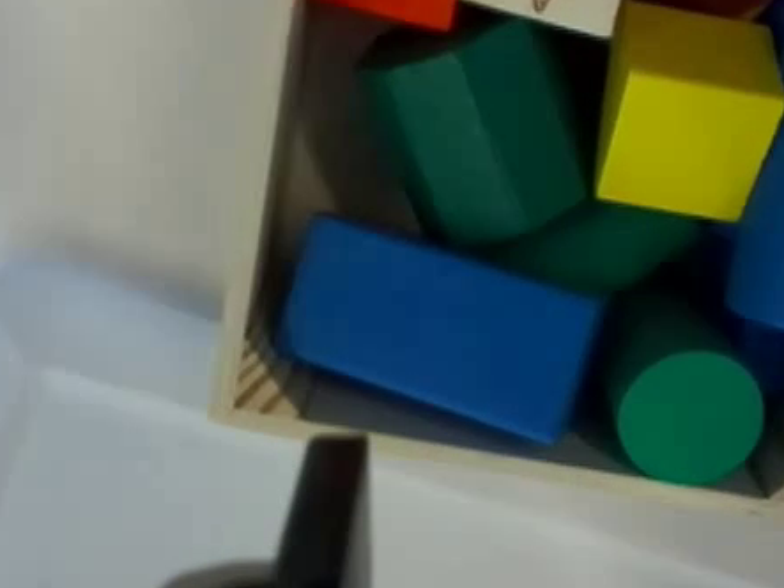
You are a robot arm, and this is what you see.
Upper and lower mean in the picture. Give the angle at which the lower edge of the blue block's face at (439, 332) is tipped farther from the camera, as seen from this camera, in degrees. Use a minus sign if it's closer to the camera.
12
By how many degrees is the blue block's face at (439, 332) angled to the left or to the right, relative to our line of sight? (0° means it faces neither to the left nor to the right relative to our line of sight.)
To the left by 2 degrees.
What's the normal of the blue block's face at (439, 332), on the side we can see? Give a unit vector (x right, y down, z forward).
(-0.06, 0.18, -0.98)
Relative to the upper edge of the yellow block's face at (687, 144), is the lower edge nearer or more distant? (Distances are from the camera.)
More distant.
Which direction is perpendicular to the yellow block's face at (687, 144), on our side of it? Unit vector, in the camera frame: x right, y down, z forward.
(-0.03, 0.57, -0.82)
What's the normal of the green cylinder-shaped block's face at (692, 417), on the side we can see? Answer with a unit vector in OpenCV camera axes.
(0.00, 0.36, -0.93)
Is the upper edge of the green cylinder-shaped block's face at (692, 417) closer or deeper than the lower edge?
Closer.
